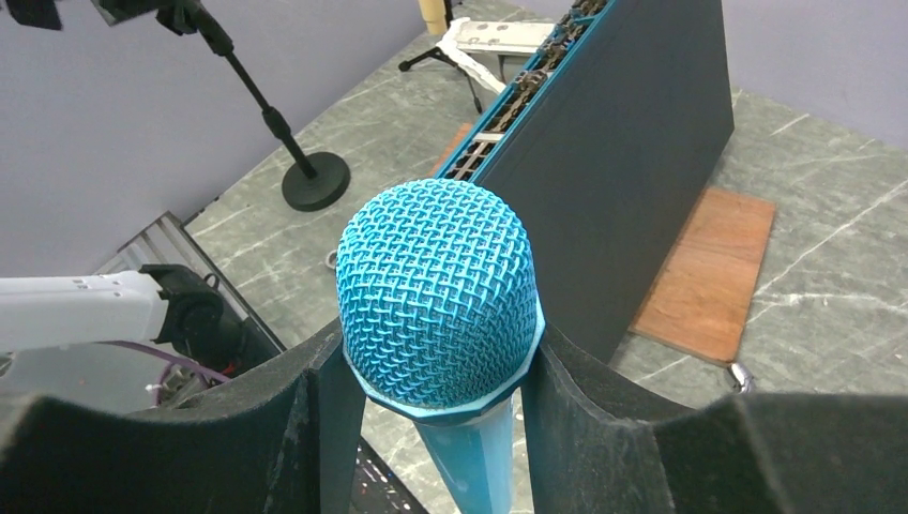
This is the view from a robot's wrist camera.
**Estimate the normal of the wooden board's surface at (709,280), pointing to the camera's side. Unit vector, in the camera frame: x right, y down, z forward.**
[-0.20, -0.49, -0.85]

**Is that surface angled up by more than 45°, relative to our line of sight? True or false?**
False

